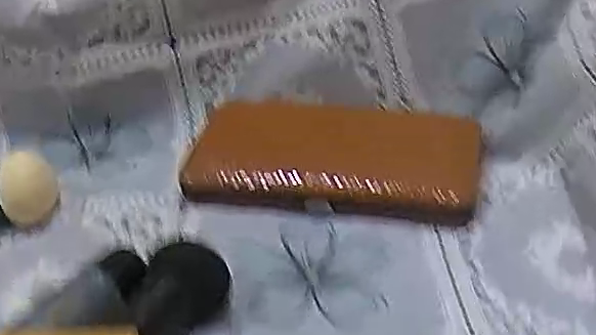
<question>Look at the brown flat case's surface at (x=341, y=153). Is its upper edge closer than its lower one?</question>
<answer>No</answer>
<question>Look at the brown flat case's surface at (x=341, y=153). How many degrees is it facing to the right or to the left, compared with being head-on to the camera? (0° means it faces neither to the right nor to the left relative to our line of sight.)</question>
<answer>5° left</answer>
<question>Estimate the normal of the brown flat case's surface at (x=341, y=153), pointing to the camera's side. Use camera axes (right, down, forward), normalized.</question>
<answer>(-0.10, -0.75, -0.65)</answer>
